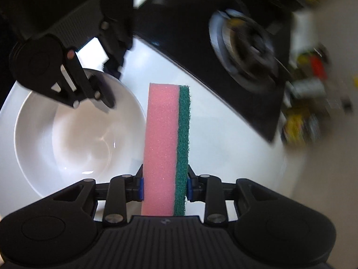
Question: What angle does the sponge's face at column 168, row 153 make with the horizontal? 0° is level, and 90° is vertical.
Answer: 20°

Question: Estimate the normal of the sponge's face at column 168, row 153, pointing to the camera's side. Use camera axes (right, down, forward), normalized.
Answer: [0.06, -0.11, -0.99]

